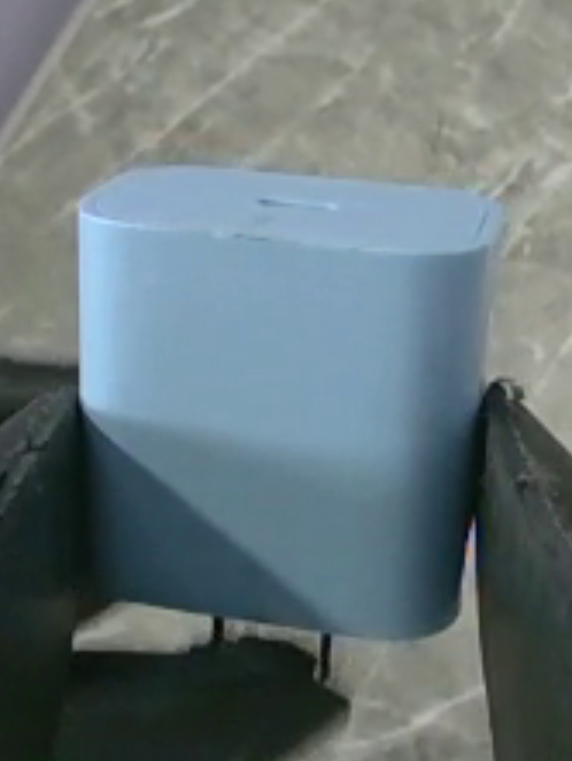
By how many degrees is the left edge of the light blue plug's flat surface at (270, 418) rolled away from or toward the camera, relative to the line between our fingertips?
10° away from the camera
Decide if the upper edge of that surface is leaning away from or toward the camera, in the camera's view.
toward the camera
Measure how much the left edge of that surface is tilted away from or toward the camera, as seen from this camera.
14° away from the camera
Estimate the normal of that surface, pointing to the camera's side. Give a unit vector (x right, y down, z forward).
[-0.21, 0.33, -0.92]
